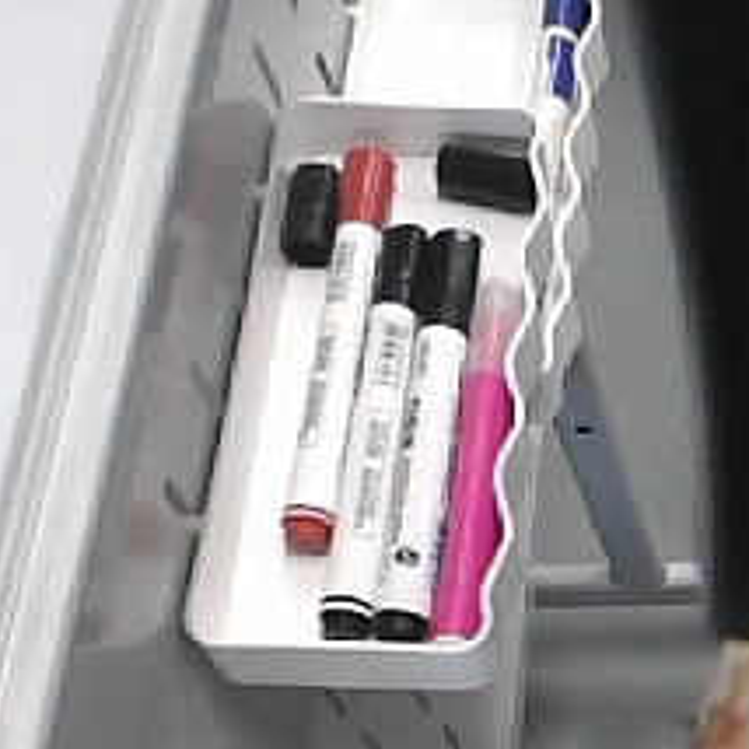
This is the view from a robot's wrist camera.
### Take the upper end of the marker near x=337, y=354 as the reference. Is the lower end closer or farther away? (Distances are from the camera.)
Closer

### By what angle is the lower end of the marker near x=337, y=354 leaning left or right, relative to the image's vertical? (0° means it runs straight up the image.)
10 deg left

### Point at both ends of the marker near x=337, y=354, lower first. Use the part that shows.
x=302, y=554 and x=373, y=146

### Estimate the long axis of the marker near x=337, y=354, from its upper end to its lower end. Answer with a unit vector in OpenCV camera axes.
[-0.15, 0.80, -0.58]

